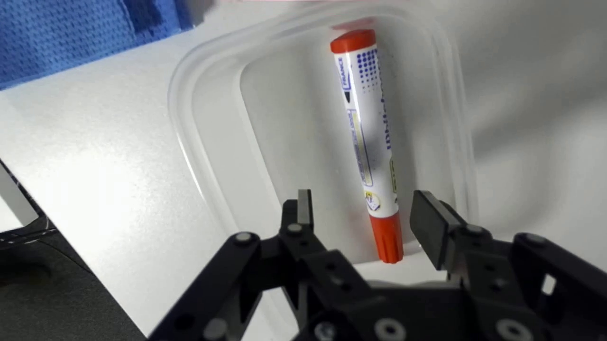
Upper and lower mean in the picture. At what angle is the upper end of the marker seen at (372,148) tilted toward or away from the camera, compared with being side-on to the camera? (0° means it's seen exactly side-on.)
28° toward.

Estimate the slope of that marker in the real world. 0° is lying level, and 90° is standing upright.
1°.

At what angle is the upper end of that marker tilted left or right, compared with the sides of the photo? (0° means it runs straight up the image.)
10° left.

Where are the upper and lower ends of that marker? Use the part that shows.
(351,30) and (394,263)

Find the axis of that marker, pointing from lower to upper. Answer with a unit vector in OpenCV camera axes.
x=-0.25, y=-0.86, z=-0.44

